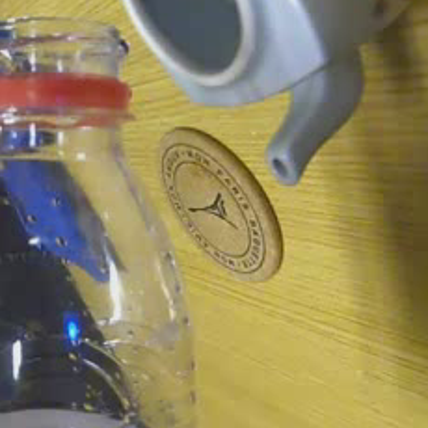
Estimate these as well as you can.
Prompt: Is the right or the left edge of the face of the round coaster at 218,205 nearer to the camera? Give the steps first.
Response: Normal (right, down, forward): (-0.74, 0.53, -0.42)
Result: right

